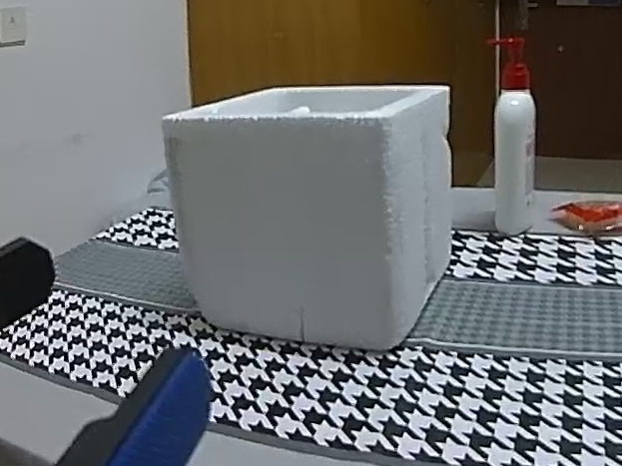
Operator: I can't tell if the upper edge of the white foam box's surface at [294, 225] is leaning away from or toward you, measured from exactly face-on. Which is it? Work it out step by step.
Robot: Normal (right, down, forward): x=-0.41, y=0.33, z=-0.85
Result: Toward me.
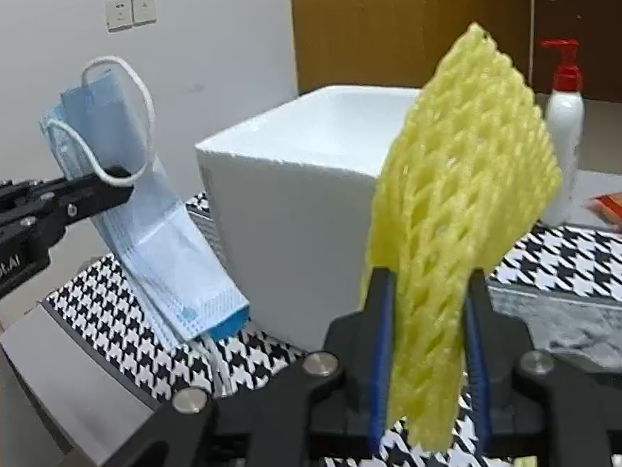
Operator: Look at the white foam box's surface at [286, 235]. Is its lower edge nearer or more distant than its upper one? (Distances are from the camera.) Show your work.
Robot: Normal (right, down, forward): x=-0.56, y=0.49, z=-0.67
Result: More distant.
